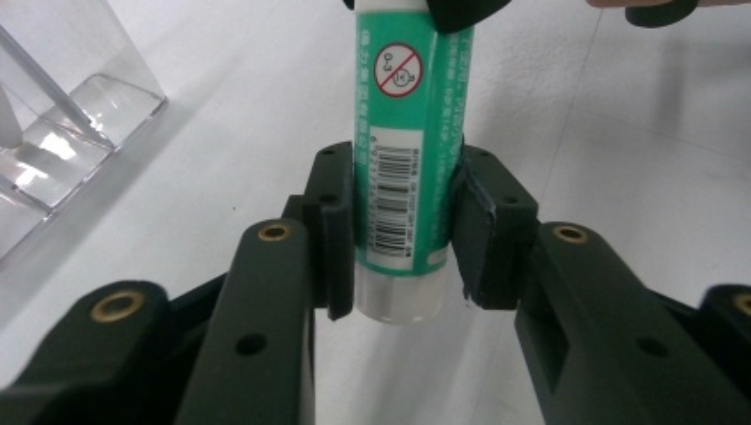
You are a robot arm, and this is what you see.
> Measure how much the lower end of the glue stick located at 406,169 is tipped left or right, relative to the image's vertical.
3° left.
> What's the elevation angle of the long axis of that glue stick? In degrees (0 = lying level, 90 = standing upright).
47°.
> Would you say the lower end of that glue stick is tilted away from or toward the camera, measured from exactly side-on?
Away.
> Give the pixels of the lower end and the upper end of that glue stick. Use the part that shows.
397,323 and 414,0
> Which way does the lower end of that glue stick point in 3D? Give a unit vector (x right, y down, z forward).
(-0.03, 0.96, 0.29)
